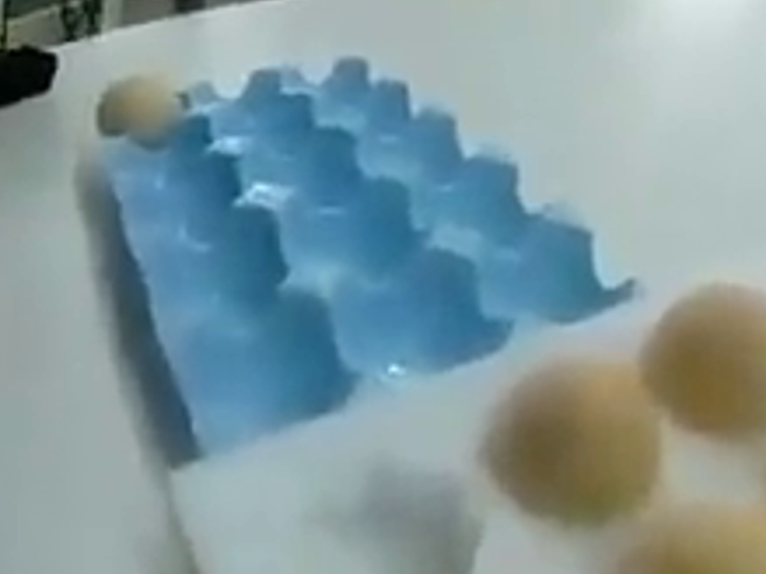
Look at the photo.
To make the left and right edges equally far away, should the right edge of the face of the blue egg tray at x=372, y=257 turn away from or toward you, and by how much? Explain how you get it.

Normal (right, down, forward): (0.01, -0.80, -0.60)
Result: Turn it 1° toward me

